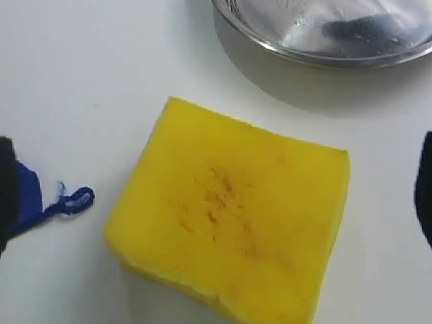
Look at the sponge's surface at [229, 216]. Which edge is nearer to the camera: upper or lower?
lower

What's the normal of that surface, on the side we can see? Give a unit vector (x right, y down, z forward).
(-0.13, -0.40, -0.91)

